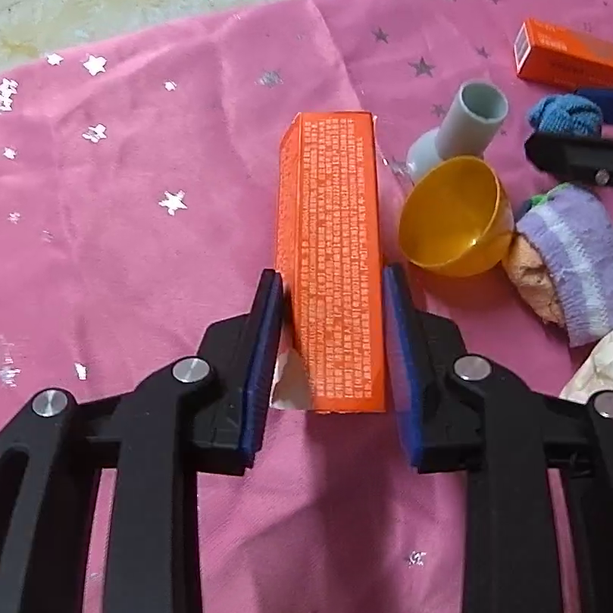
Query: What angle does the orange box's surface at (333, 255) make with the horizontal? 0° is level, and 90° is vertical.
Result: 3 degrees.
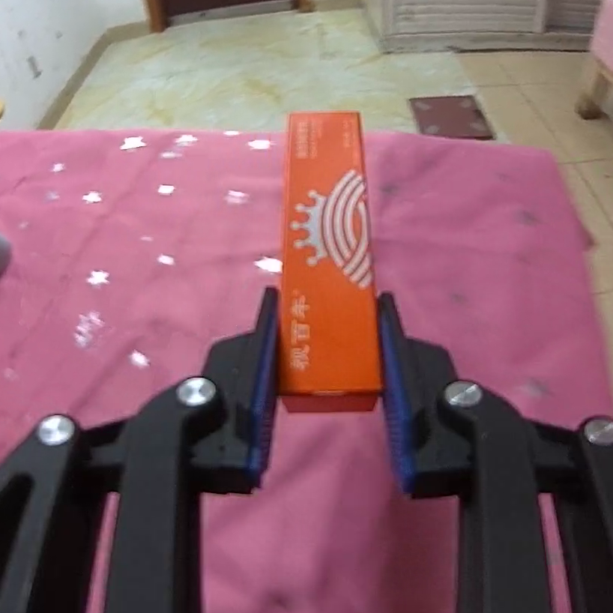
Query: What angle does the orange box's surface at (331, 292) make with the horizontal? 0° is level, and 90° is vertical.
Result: 9 degrees.
